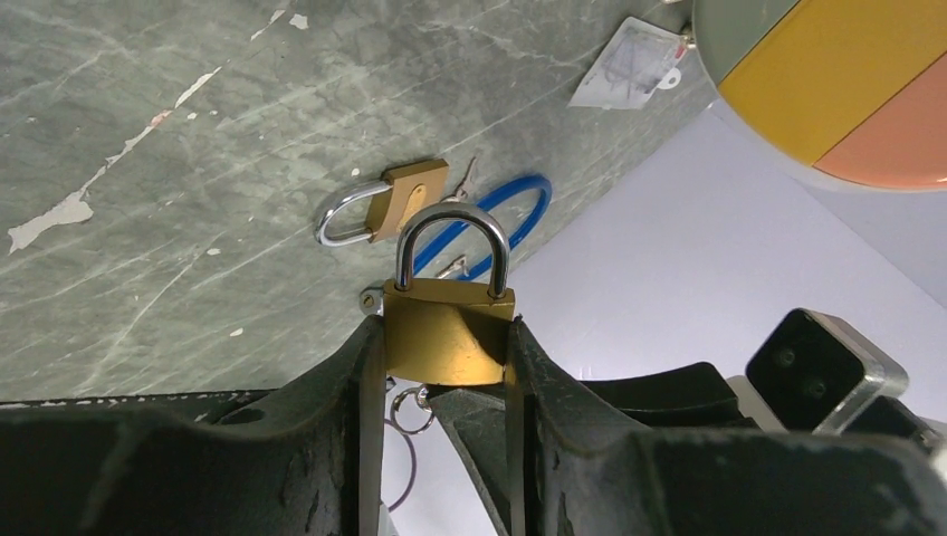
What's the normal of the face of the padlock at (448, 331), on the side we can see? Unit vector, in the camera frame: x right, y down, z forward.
x=0.03, y=0.36, z=-0.93
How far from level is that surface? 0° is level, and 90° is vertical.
56 deg
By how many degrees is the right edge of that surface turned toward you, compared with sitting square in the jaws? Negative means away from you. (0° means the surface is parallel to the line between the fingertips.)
-2
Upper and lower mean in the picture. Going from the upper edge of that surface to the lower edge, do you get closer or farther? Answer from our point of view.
farther
